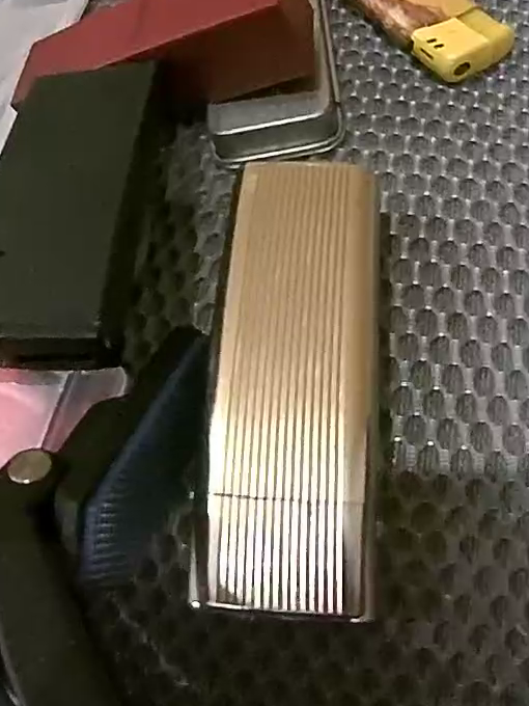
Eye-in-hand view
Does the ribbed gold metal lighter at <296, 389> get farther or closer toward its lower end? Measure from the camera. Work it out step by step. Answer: Ends: lower <283, 615>; upper <321, 160>
Axis, upper to lower (right, down, forward): (-0.13, 0.95, -0.29)
Result: Closer
